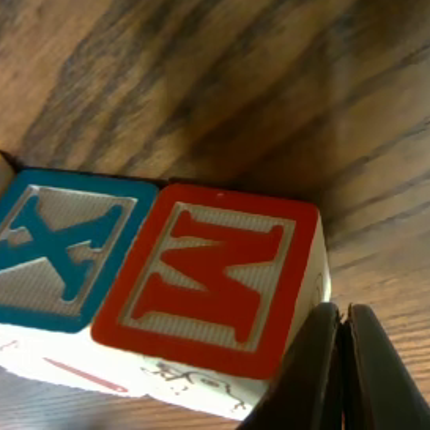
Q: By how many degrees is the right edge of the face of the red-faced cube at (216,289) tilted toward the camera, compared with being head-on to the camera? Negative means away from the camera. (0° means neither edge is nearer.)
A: 11
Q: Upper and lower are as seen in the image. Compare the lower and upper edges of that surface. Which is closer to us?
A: Lower
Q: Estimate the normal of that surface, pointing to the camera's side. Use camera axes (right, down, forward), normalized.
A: [-0.16, -0.55, -0.82]
